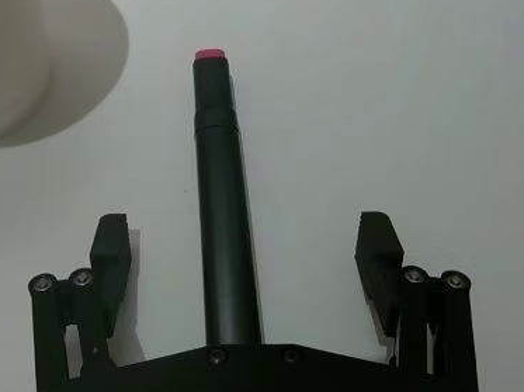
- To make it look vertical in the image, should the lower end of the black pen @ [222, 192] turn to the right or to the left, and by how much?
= Turn it 5 deg left
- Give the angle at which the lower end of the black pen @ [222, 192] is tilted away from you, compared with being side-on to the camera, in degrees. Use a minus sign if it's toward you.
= -28
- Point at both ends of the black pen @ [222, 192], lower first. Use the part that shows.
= [234, 345] and [210, 49]
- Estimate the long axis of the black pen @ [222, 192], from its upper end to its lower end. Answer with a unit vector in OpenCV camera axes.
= [0.11, 0.90, -0.43]
